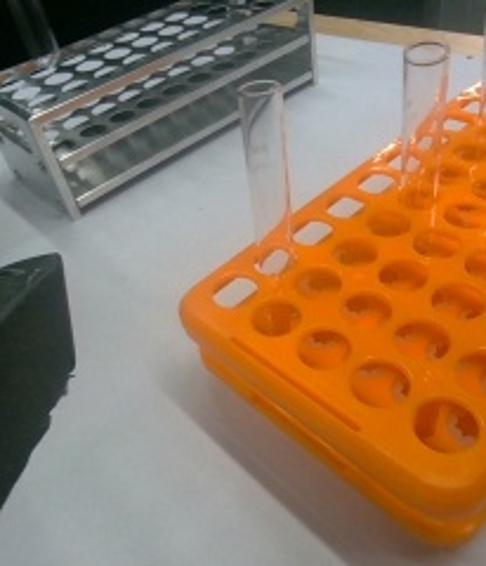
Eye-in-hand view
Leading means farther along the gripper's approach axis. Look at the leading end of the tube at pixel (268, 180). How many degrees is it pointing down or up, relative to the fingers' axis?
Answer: down by 65°
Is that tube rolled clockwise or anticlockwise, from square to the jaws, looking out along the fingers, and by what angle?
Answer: anticlockwise by 7°
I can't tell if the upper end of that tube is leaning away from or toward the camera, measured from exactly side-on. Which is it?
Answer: toward
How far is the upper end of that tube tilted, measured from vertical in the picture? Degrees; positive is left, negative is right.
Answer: 6
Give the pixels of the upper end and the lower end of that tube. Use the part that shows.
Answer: (258, 80) and (277, 274)
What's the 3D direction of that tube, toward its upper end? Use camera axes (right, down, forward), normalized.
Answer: x=-0.12, y=-0.72, z=-0.68
